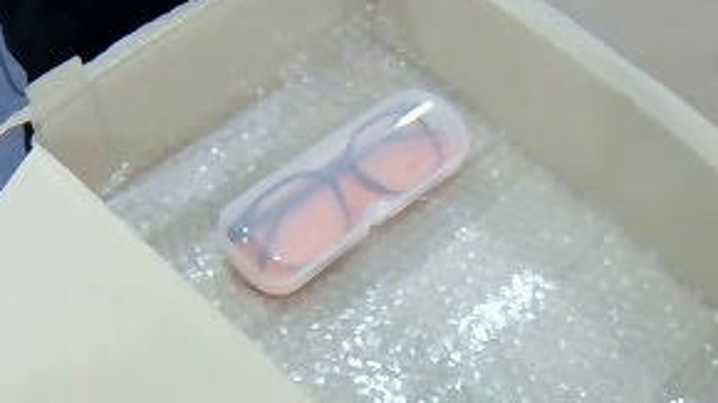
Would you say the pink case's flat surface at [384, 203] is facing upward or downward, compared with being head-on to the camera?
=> up
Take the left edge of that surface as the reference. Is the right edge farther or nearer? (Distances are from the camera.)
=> farther
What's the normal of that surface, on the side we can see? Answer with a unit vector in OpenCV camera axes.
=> x=0.16, y=-0.46, z=-0.87
